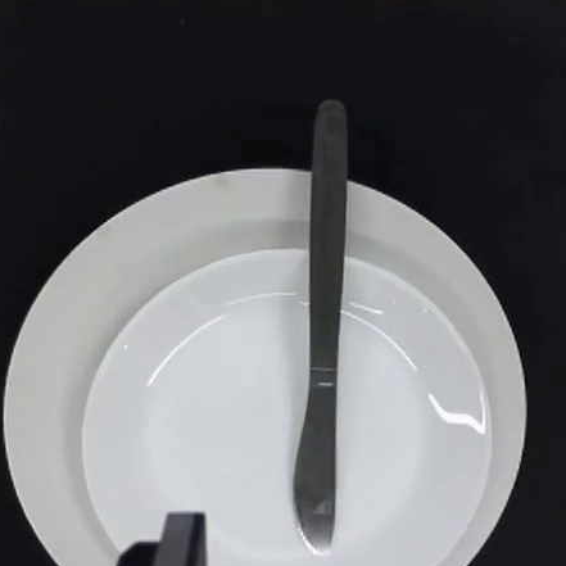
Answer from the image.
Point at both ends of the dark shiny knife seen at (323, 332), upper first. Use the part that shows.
(333, 100) and (313, 552)
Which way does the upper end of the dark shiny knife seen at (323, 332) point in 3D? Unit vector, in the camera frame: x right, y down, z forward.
x=0.02, y=-0.95, z=-0.32
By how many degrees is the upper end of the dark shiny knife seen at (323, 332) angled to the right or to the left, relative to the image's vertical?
To the right by 2 degrees
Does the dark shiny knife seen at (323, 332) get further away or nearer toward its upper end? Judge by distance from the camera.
Nearer
